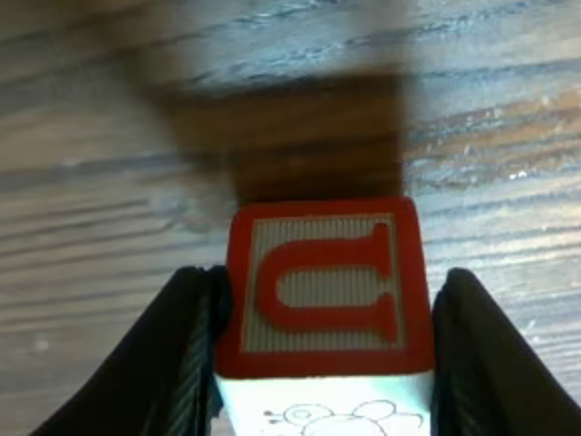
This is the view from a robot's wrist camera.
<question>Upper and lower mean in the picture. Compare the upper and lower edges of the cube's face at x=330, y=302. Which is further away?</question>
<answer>the upper edge</answer>
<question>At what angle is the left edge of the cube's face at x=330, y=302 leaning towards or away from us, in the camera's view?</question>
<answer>away from us by 4 deg</answer>
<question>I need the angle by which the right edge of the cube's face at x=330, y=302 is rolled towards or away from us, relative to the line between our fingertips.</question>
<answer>towards us by 6 deg</answer>
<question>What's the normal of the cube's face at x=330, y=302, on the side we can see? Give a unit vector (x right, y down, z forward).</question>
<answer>(-0.12, -0.53, -0.84)</answer>
